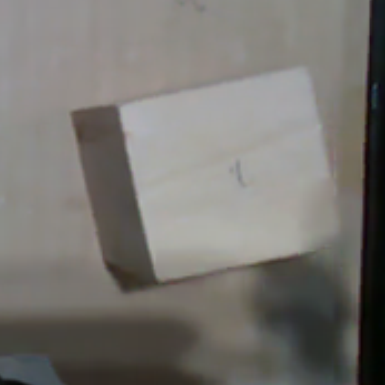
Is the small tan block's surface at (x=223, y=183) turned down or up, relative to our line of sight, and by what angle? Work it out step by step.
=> Normal (right, down, forward): (0.39, 0.02, -0.92)
Result: 1 deg down
